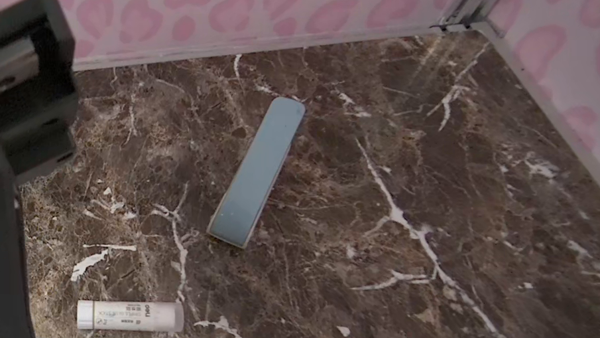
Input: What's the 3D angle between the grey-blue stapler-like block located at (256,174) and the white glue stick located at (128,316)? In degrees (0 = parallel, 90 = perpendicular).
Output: 63°.
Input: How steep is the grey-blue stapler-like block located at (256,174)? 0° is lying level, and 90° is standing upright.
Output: 12°.
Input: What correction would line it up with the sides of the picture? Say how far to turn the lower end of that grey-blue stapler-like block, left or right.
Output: Turn it 25° right.
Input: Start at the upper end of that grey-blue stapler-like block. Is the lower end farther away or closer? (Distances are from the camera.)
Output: Closer.
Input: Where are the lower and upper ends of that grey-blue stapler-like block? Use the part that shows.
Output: (225,241) and (291,99)
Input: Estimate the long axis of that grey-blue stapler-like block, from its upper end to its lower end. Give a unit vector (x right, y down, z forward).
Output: [-0.30, 0.77, -0.56]
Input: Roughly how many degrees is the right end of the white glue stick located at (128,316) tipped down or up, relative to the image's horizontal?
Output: 2° down.
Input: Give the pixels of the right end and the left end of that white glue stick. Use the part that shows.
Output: (183,318) and (76,315)
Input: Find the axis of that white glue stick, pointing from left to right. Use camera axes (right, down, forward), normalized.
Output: [0.92, 0.04, 0.38]
